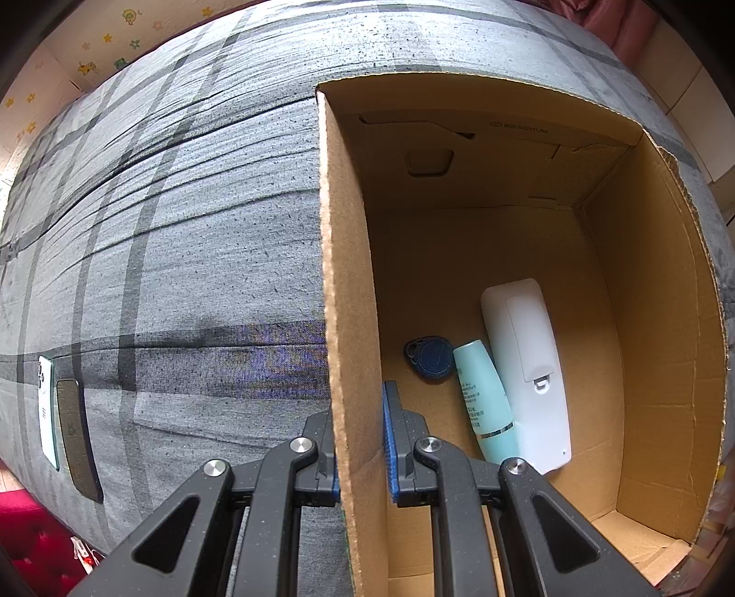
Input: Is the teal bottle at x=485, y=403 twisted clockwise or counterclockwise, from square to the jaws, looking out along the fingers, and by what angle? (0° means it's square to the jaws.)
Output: Counterclockwise by 20°.
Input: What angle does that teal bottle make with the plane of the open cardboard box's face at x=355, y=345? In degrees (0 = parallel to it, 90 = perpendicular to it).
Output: 13°.
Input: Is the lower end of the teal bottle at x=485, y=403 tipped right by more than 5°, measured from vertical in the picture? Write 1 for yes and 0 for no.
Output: 1
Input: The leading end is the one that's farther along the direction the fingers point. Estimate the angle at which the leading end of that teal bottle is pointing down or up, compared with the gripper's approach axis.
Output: Up by 56°.
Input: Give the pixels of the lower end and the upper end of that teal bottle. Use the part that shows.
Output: x=502, y=462 and x=465, y=343
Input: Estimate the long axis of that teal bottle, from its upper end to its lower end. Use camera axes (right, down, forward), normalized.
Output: (0.29, 0.89, -0.36)
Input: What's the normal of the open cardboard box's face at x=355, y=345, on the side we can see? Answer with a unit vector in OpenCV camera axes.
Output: (0.95, -0.16, -0.28)
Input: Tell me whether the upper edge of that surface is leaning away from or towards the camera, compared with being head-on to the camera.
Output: Away.
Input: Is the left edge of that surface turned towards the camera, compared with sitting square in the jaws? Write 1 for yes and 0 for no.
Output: 1
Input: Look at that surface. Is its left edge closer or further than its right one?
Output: Closer.
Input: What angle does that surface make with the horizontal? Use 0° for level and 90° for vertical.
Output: 76°.
